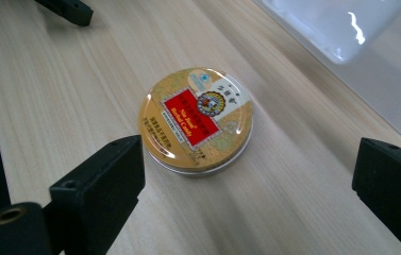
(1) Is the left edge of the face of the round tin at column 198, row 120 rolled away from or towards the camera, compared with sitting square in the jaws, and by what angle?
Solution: Away by 3°
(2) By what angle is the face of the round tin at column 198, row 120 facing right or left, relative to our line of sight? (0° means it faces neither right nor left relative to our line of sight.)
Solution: Left by 10°
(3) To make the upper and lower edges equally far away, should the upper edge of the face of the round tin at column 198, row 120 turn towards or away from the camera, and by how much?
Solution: Turn it towards the camera by 28°
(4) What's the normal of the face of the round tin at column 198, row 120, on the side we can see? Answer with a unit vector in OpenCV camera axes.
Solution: x=-0.14, y=-0.43, z=-0.89
